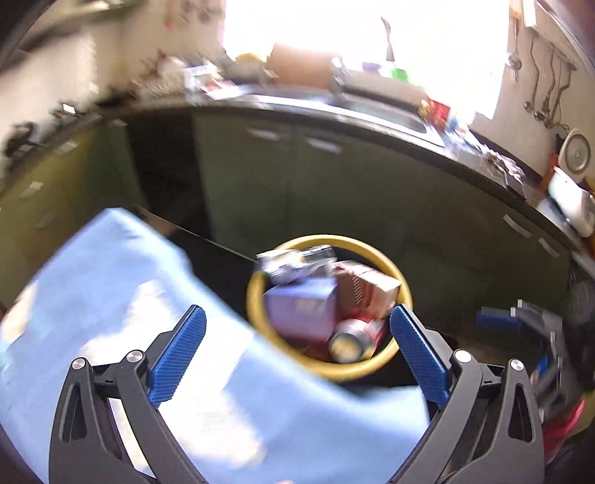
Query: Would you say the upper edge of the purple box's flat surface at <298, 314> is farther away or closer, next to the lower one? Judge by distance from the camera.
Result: Closer.
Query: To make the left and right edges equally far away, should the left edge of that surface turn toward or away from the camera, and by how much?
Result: Turn it toward the camera by 18°.
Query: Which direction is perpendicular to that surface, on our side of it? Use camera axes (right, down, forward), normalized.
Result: [-0.29, 0.10, -0.95]
